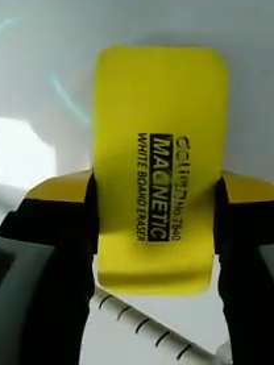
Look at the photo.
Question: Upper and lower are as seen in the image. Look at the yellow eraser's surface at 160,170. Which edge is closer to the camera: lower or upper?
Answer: the upper edge

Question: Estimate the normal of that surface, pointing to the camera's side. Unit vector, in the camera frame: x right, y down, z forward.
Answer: [-0.04, 0.31, -0.95]

